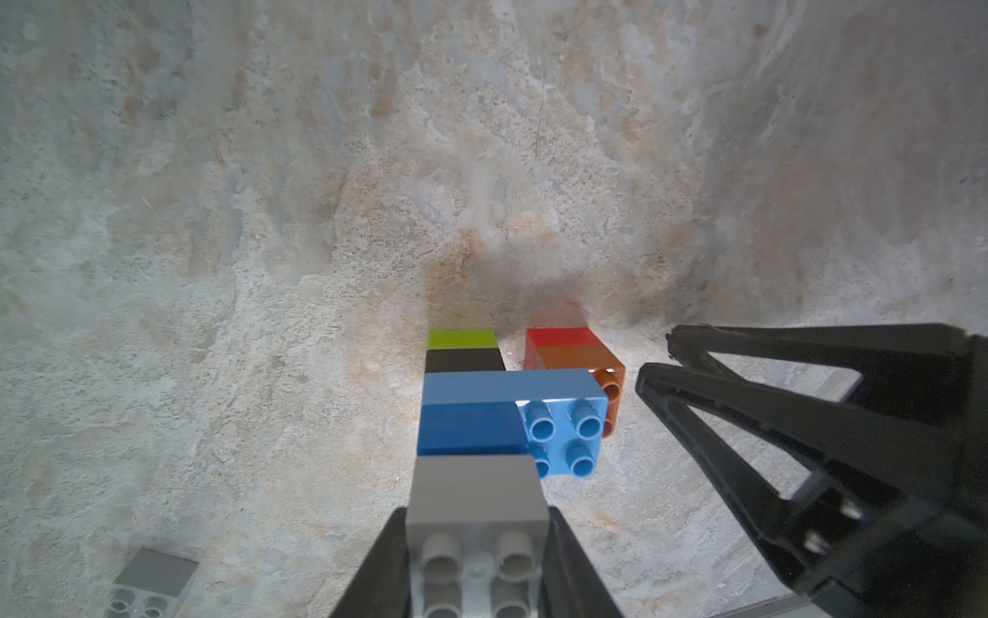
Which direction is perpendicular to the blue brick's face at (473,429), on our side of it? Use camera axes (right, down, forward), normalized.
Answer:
(0.03, -0.94, -0.34)
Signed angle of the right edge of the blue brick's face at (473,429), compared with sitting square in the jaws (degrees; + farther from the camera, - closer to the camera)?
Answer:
1
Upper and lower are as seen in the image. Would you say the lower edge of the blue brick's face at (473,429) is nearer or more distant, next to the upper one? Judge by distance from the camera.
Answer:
nearer
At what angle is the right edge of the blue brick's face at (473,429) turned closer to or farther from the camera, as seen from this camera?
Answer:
0 degrees
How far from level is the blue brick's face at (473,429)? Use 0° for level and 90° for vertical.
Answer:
89 degrees
